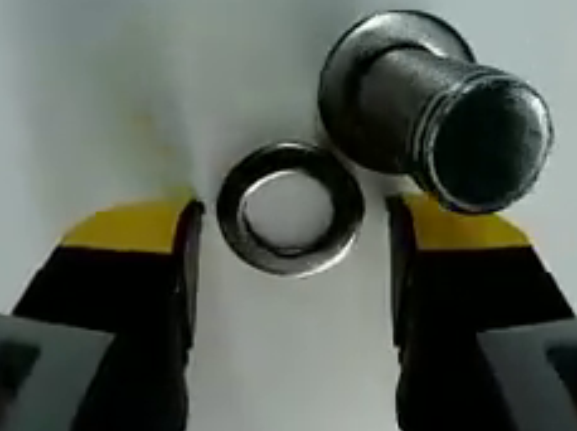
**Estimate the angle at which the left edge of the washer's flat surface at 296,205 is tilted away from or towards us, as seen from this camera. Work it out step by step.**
Normal (right, down, forward): [0.06, 0.33, -0.94]
Result: 5 deg towards

